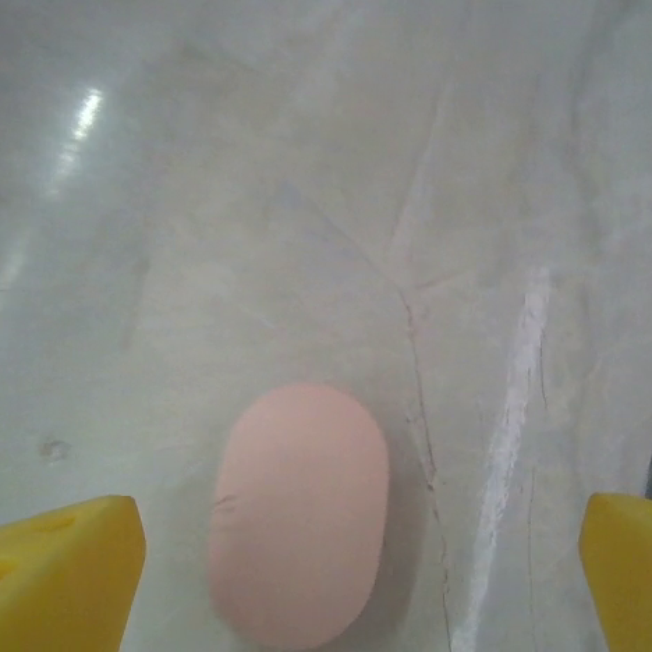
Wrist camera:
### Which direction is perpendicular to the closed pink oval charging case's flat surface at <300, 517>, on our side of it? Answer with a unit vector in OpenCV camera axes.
[0.07, -0.24, -0.97]

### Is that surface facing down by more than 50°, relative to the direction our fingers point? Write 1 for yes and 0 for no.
0

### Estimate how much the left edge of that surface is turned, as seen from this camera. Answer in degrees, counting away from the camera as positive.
-2

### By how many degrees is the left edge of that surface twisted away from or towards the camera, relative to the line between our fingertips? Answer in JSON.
{"direction": "towards", "degrees": 8}

